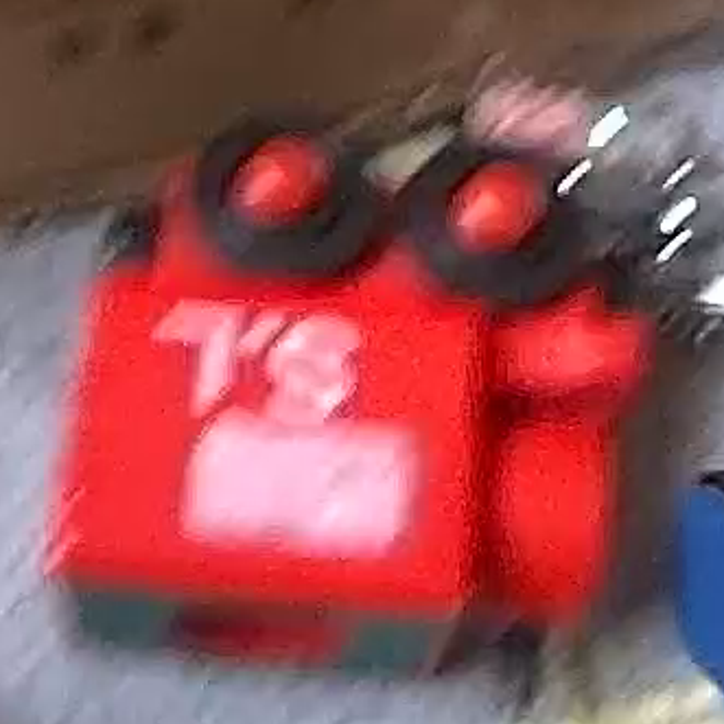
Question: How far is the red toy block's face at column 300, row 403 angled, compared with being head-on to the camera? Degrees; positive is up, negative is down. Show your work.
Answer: Normal (right, down, forward): x=0.08, y=-0.40, z=-0.91
Result: 22

